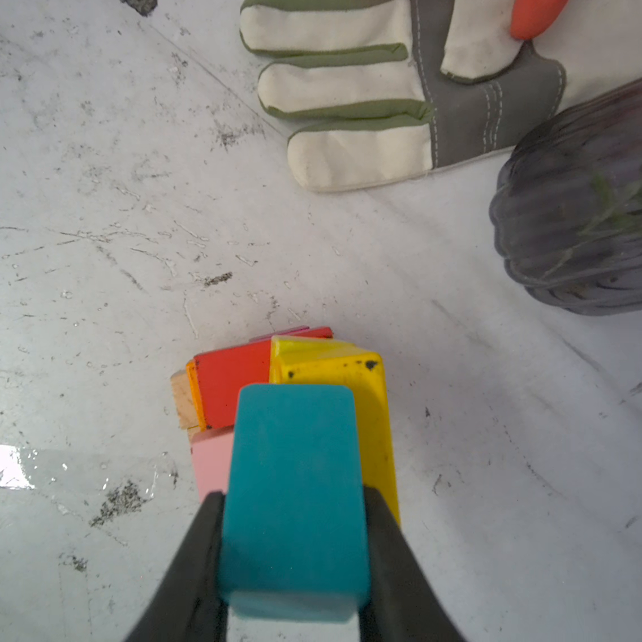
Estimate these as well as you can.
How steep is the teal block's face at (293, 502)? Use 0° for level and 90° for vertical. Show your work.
Normal (right, down, forward): x=0.05, y=-0.61, z=-0.79
Up: x=0.20, y=0.02, z=-0.98
Result: 40 degrees
